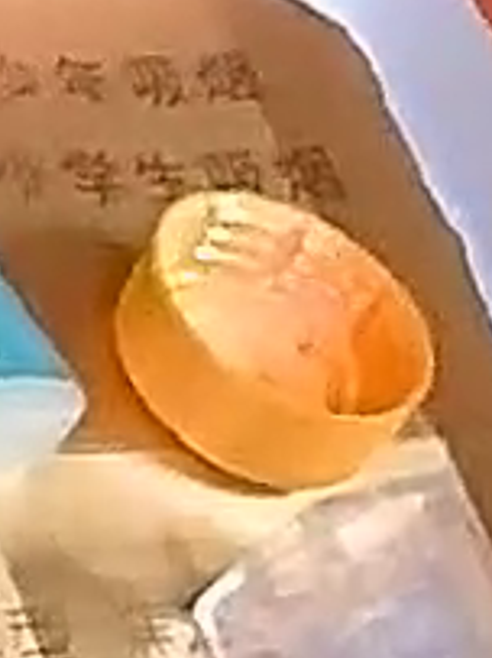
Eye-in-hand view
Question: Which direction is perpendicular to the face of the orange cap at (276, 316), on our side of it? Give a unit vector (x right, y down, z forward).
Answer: [0.48, -0.60, -0.64]

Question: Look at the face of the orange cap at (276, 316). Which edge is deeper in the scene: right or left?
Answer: right

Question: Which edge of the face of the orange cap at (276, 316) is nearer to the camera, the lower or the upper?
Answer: lower

